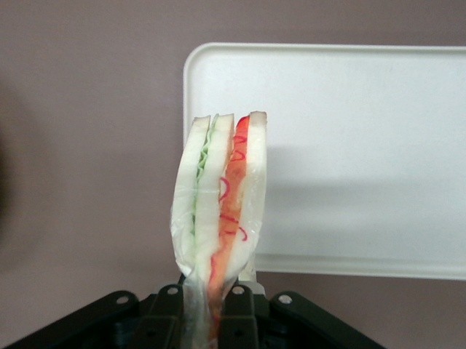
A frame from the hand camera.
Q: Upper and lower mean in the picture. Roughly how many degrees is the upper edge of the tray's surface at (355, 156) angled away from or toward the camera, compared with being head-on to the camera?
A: Toward by 6°
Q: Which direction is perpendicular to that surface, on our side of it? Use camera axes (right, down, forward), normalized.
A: (-0.05, 0.15, -0.99)
